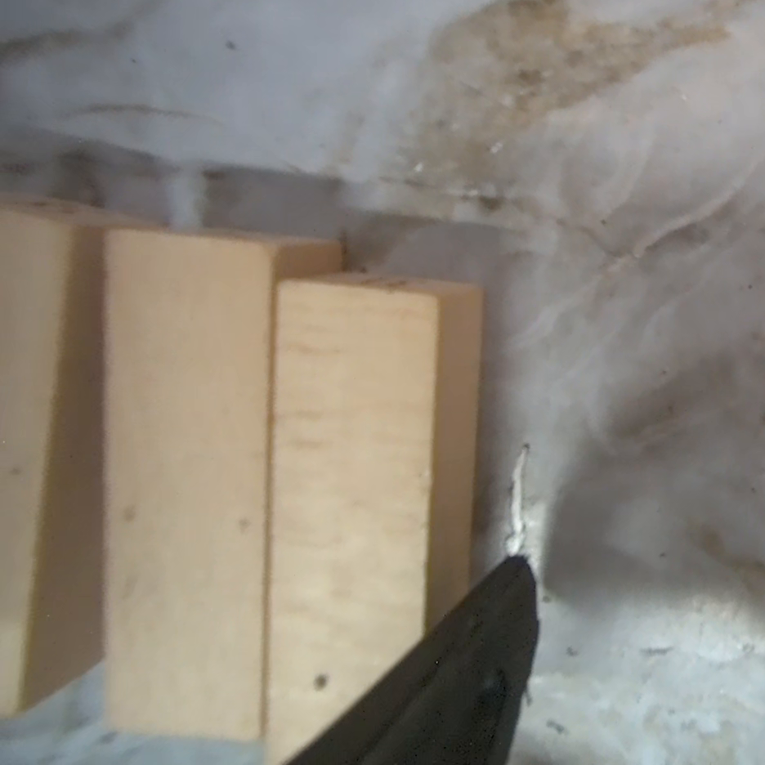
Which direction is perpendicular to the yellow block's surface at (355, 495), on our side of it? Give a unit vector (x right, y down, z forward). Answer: (-0.54, 0.23, -0.81)
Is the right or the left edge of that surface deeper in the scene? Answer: The left edge.
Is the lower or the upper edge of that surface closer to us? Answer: The upper edge.
